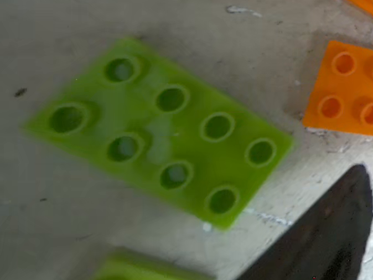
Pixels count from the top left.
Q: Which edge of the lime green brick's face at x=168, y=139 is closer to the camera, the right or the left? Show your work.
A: Normal (right, down, forward): (-0.16, 0.10, -0.98)
Result: the right edge
